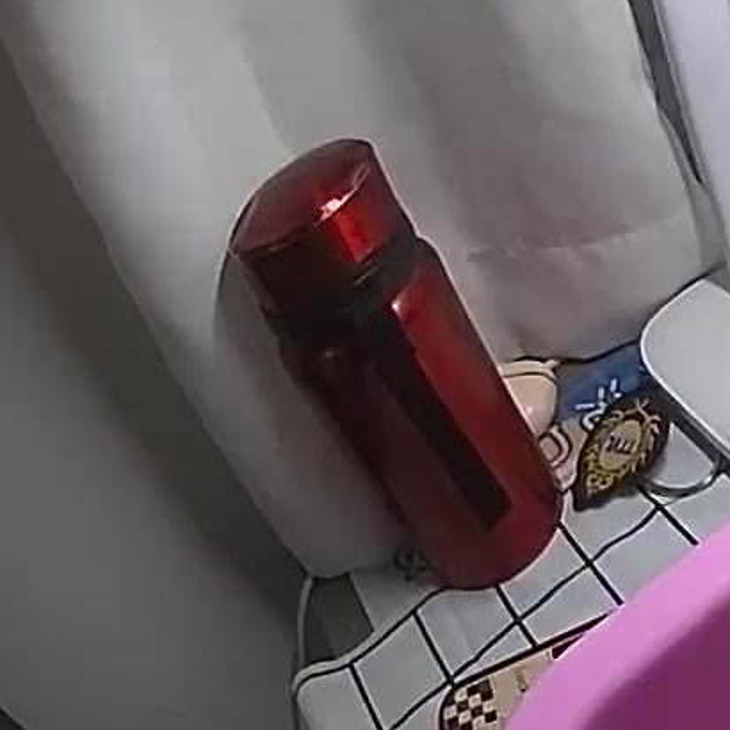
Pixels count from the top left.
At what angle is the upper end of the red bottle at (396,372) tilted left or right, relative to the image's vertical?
31 deg left
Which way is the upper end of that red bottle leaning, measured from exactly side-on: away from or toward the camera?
Toward the camera
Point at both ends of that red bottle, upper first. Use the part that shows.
(283,166) and (527,569)
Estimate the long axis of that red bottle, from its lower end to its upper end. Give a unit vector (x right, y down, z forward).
[-0.52, -0.75, -0.41]
